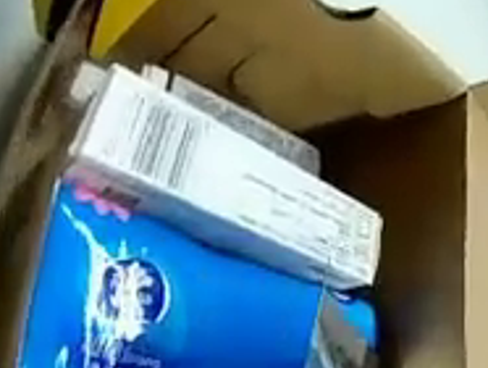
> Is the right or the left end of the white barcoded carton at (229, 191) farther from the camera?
Right
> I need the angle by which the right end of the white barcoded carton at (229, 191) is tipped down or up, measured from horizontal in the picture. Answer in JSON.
{"direction": "down", "degrees": 26}
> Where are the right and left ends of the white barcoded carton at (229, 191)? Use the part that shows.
(379, 266) and (83, 119)
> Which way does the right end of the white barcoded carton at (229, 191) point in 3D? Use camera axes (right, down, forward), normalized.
x=0.78, y=0.41, z=0.47
